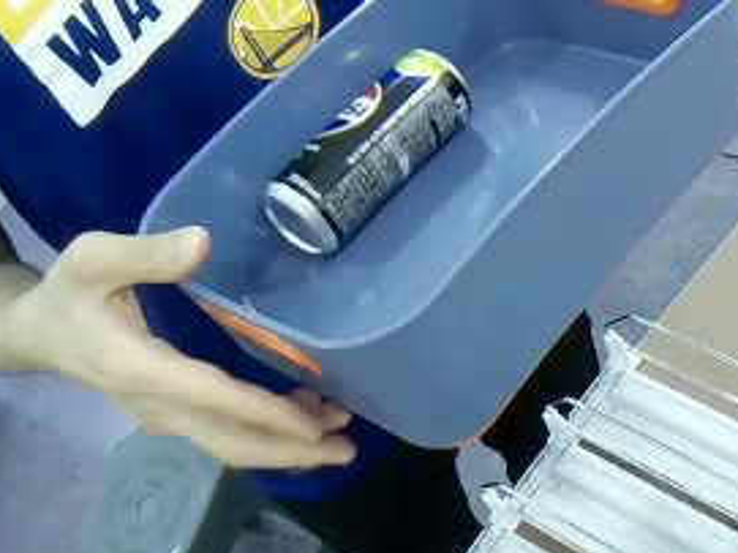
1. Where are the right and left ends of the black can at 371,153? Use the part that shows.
458,72 and 287,239
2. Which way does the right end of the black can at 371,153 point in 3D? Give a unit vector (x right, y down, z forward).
(0.64, -0.71, 0.28)
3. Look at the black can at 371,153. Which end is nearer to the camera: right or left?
left
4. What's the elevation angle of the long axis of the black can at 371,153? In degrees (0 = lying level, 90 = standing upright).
1°
